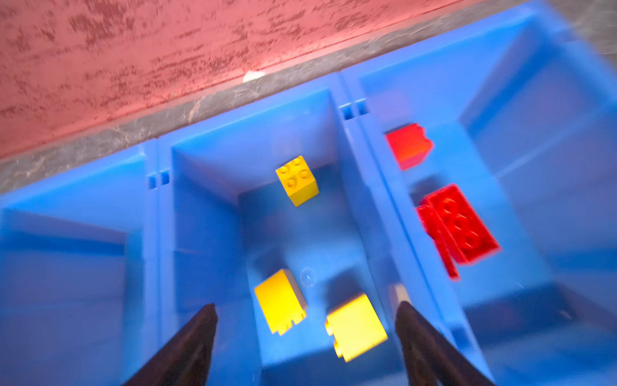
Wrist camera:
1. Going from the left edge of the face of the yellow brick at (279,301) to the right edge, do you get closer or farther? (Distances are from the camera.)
closer
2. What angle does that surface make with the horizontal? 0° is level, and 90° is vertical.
3°
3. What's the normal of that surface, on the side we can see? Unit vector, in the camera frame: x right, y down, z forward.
x=-0.11, y=-0.30, z=-0.95
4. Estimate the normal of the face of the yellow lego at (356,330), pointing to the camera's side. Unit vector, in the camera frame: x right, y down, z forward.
x=-0.14, y=-0.32, z=-0.94
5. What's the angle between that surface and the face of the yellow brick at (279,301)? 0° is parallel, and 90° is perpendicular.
2°
